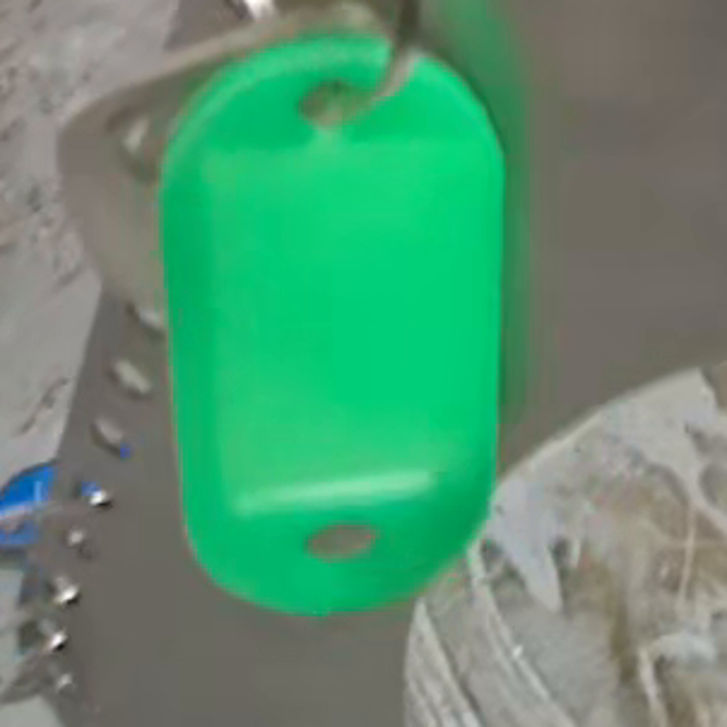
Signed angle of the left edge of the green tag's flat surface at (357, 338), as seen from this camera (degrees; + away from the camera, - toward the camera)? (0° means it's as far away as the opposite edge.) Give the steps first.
Normal (right, down, forward): [0.05, 0.57, -0.82]
Result: -3
